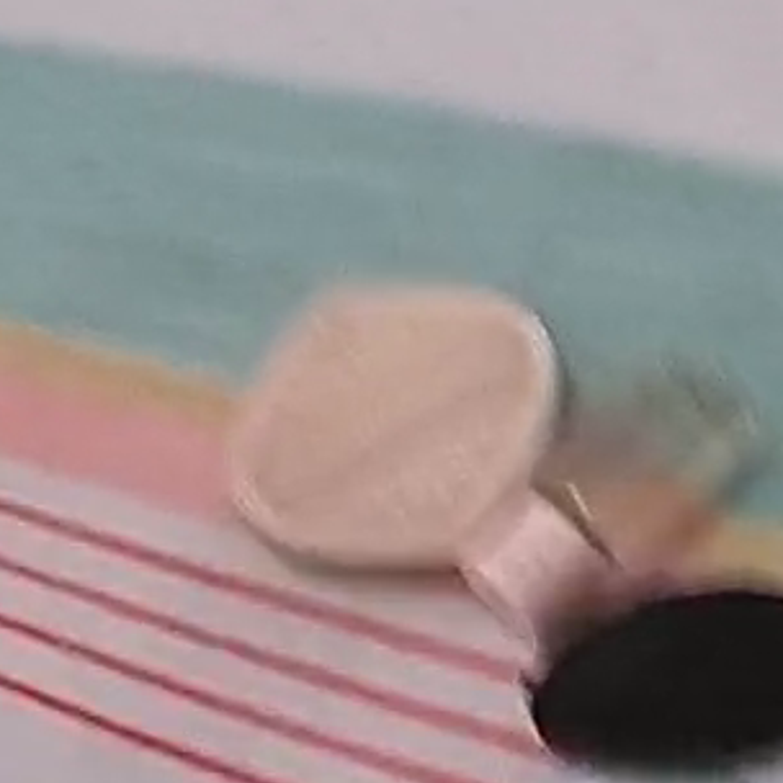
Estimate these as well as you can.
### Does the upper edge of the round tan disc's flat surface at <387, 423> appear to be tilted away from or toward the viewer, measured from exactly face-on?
away from the viewer

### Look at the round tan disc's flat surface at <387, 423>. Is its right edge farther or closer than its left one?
closer

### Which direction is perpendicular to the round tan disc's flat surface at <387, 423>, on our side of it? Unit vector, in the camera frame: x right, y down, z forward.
(-0.27, -0.54, -0.80)

